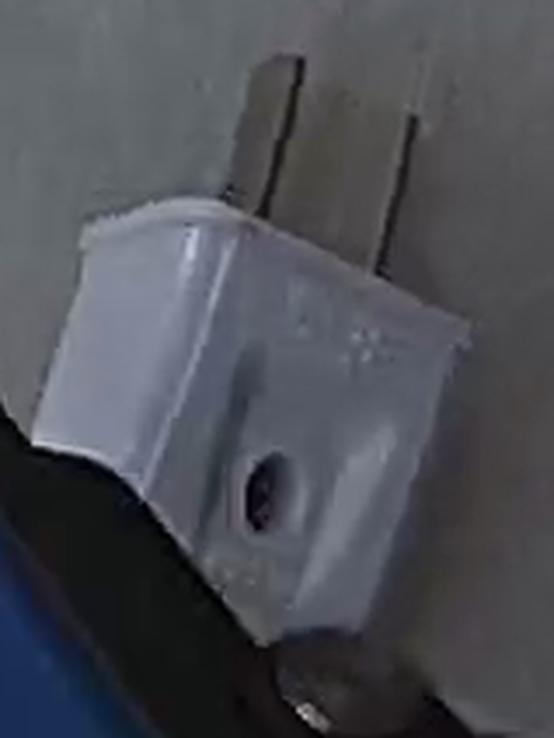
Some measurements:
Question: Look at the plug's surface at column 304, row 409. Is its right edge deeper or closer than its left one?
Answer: Deeper

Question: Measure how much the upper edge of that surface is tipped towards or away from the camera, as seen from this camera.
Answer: 4 degrees towards

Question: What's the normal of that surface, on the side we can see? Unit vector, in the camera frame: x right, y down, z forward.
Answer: [0.56, 0.05, -0.83]

